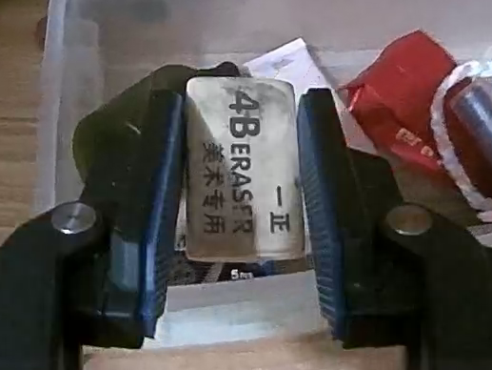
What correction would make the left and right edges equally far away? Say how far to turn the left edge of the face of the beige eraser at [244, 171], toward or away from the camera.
turn it 4 degrees away from the camera

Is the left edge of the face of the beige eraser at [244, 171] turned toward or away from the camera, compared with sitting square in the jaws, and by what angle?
3 degrees toward

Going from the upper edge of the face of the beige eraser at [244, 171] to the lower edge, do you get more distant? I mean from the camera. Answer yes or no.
no

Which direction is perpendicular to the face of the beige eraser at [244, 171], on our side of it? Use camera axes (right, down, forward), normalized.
x=0.08, y=-0.18, z=-0.98

